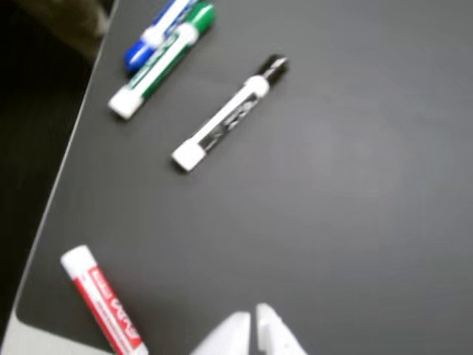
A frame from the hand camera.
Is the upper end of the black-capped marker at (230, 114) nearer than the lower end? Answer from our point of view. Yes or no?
no
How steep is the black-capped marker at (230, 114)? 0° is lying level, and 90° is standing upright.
2°
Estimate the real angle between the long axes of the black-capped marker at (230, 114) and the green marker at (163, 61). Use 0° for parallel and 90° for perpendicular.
5°
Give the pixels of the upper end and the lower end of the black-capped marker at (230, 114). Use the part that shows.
(286, 57) and (179, 165)
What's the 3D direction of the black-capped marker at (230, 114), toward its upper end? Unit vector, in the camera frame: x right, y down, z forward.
x=0.68, y=-0.72, z=0.12
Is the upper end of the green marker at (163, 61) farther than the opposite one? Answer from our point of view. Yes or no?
yes
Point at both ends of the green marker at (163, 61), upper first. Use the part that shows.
(212, 5) and (117, 113)
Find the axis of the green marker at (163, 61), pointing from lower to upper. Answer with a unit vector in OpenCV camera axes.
x=0.62, y=-0.78, z=0.11
